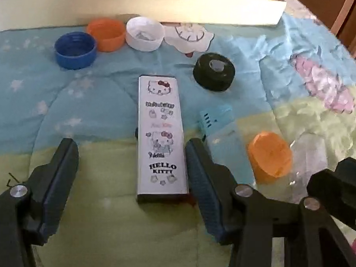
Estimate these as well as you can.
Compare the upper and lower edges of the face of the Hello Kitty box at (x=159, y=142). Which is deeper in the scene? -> Upper
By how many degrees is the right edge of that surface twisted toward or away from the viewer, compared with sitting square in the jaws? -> Away by 3 deg
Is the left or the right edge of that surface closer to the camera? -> Left
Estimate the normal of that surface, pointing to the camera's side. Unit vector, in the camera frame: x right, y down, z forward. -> x=0.22, y=-0.52, z=-0.83
